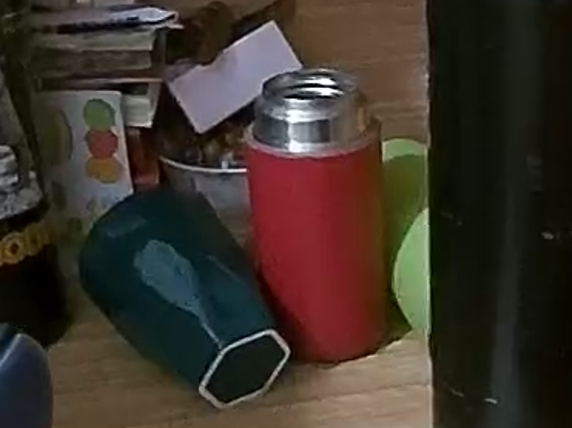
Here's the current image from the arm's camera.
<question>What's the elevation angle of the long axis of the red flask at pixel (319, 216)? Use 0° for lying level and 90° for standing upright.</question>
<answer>85 deg.</answer>
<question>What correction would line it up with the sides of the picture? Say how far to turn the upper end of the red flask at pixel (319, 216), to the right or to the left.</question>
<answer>Turn it right by 8 deg.</answer>
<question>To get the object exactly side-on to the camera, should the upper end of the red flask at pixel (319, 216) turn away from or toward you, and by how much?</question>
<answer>Turn it away from me by 24 deg.</answer>
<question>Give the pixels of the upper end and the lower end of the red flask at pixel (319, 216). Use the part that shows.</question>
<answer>(300, 68) and (340, 363)</answer>
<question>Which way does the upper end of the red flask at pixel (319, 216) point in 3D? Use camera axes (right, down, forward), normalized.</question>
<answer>x=-0.13, y=-0.91, z=-0.38</answer>
